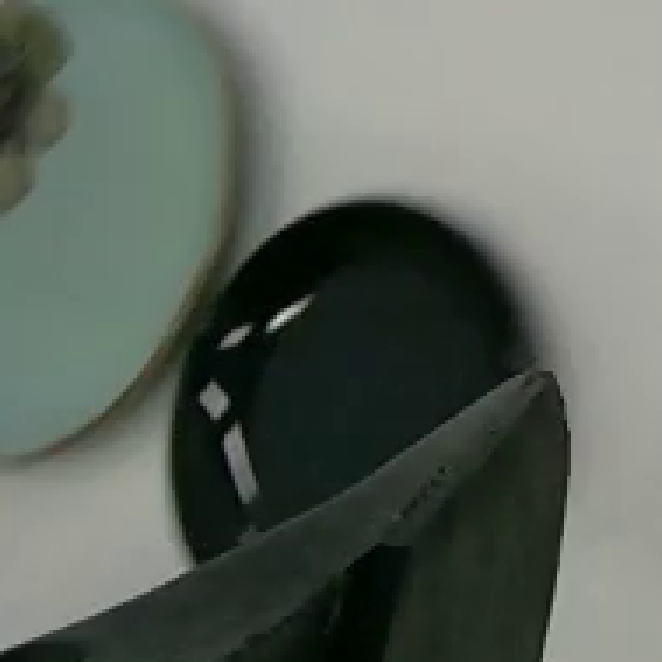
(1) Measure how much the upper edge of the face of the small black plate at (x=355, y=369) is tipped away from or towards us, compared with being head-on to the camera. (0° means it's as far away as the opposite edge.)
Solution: 11 degrees away.
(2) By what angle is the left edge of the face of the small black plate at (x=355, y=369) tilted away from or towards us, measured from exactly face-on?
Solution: 40 degrees away.
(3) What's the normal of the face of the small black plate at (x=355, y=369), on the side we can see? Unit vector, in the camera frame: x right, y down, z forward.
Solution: x=-0.64, y=-0.17, z=-0.75
